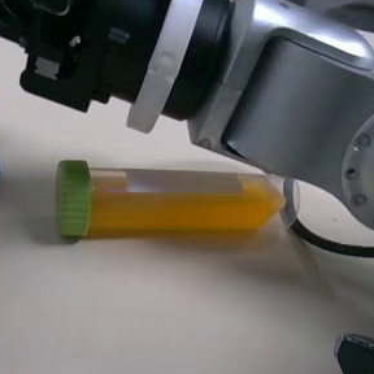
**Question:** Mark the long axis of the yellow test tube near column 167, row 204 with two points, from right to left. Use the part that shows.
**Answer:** column 282, row 207 and column 56, row 202

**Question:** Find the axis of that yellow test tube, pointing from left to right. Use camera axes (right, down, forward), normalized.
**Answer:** x=0.92, y=0.04, z=0.38

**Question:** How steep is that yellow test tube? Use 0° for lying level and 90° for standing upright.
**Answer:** 3 degrees

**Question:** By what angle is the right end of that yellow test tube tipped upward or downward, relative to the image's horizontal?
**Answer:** Down by 1 degree

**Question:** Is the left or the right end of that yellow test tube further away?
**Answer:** Right

